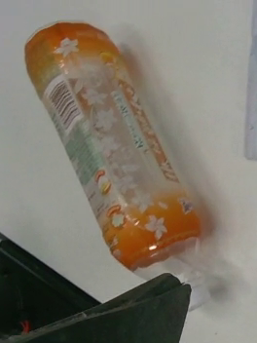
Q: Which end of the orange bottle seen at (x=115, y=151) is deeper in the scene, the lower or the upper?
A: Upper
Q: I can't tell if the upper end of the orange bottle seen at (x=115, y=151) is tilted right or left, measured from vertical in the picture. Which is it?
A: Left
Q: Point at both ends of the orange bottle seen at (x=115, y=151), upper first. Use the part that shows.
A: (x=58, y=23) and (x=164, y=259)
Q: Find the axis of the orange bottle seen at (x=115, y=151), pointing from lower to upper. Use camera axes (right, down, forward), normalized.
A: x=-0.34, y=-0.85, z=0.39
